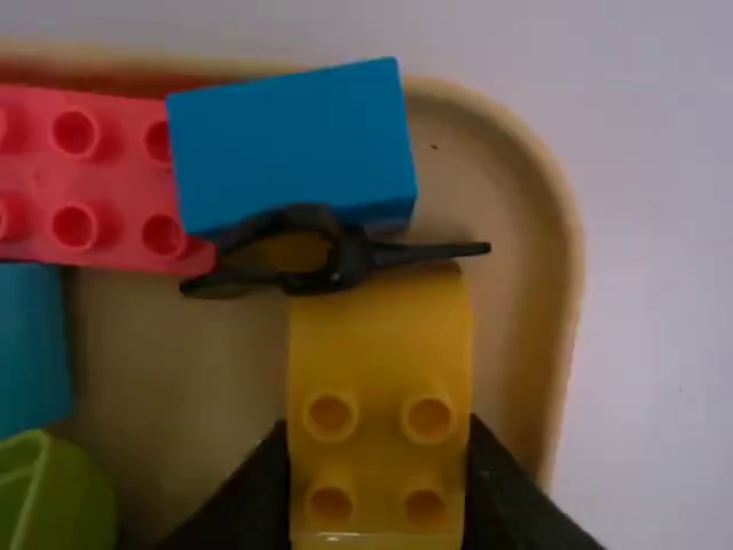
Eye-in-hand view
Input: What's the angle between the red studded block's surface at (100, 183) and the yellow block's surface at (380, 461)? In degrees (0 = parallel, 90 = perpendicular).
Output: 3°.
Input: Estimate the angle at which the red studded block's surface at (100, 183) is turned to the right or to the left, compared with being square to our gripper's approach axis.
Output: 1° left.
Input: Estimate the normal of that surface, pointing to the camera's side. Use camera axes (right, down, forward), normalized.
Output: (-0.05, 0.09, -0.99)
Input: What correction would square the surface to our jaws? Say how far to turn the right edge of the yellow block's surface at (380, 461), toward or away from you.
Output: 0°.
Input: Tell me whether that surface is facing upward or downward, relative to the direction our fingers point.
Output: Up.
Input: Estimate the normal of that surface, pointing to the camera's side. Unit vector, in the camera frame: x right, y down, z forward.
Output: (-0.02, 0.04, -1.00)
